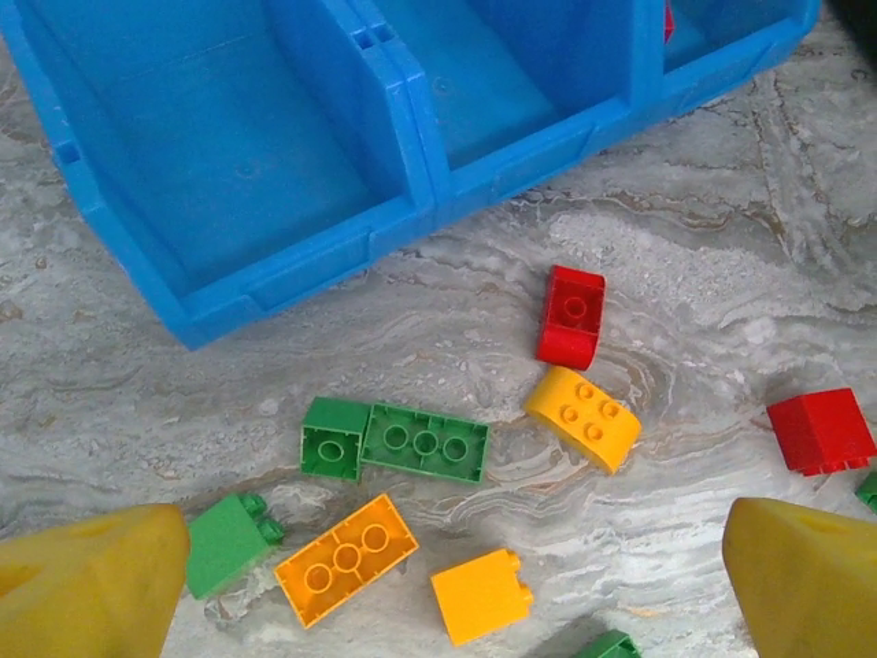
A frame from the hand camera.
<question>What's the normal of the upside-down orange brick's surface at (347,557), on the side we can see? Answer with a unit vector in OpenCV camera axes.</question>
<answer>(-0.01, -0.36, -0.93)</answer>
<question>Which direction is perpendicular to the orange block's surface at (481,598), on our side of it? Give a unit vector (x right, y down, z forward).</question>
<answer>(0.04, -0.36, -0.93)</answer>
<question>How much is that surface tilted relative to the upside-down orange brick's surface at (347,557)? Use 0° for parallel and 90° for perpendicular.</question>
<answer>3 degrees</answer>
